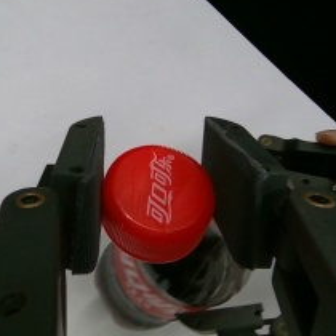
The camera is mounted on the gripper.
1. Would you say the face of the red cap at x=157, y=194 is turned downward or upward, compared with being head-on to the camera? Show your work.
Normal (right, down, forward): [0.21, -0.58, -0.79]
Result: Upward
